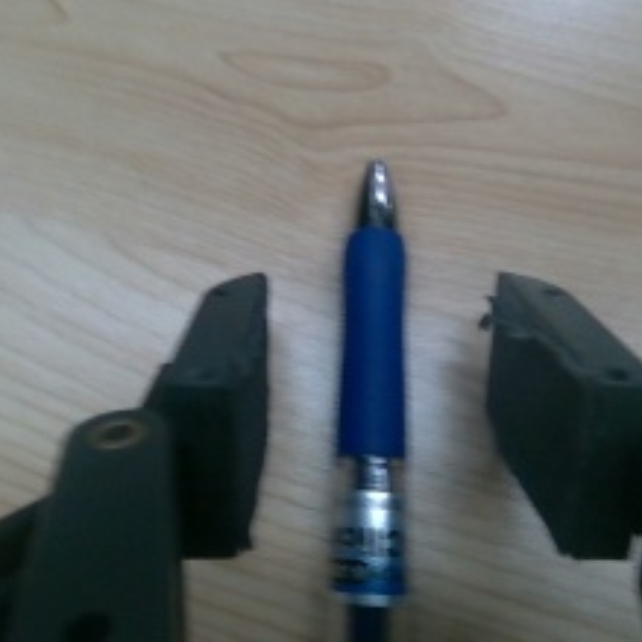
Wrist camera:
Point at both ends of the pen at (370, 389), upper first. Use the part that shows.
(372, 162) and (367, 641)

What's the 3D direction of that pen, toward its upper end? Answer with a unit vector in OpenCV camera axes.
x=0.04, y=-0.95, z=0.32

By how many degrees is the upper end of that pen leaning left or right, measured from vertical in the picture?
1° right

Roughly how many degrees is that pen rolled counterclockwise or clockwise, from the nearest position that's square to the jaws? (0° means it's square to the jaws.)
2° clockwise

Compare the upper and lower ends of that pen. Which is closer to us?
Lower

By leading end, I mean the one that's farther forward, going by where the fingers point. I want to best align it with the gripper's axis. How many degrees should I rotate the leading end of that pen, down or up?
Turn it 51° down

